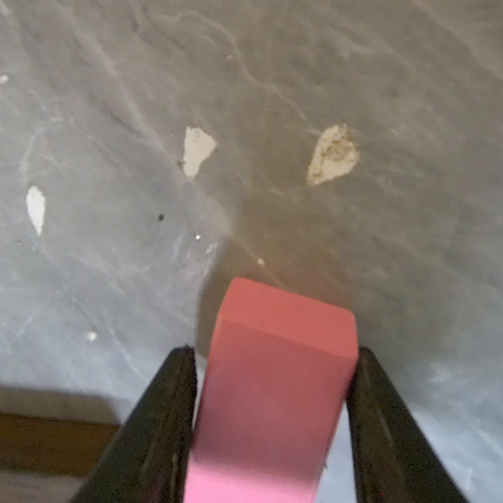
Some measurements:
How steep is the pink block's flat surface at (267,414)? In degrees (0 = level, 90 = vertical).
7°.
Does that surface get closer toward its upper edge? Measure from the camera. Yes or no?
Yes.
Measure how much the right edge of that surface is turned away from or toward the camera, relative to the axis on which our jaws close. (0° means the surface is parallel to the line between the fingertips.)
5° toward.
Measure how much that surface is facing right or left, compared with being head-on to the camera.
6° left.
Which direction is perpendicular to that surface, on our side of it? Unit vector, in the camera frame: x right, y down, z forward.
[-0.11, 0.36, -0.93]
